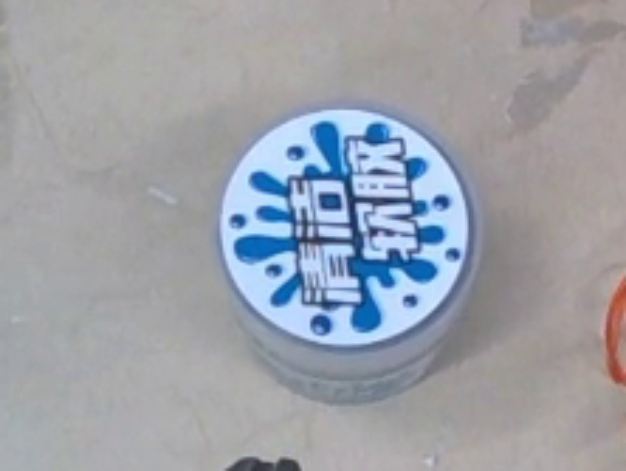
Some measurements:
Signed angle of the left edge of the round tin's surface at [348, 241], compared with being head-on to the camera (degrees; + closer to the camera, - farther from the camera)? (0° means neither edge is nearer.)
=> 0
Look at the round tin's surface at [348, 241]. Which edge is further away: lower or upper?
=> The upper edge
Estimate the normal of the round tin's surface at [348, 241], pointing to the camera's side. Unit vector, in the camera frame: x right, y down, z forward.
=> (-0.04, -0.27, -0.96)
